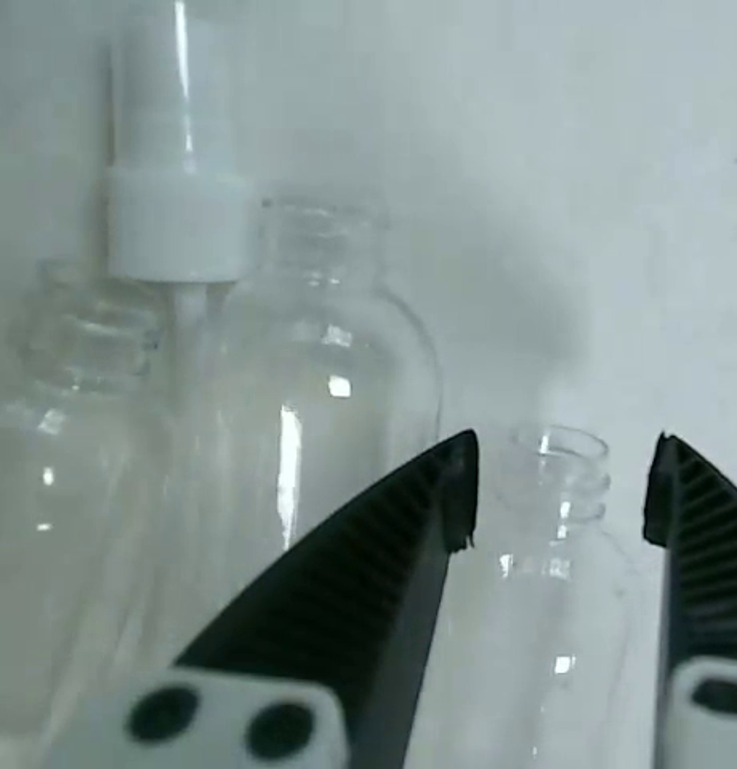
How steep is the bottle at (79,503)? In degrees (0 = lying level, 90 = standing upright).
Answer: 1°.
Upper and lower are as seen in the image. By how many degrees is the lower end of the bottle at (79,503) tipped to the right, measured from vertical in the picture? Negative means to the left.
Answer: -3
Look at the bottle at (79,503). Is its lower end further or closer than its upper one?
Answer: Further.
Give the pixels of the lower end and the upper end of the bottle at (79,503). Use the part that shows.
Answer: (68,758) and (92,267)
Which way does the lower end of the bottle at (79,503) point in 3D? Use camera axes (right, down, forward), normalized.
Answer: (-0.13, 0.96, 0.24)
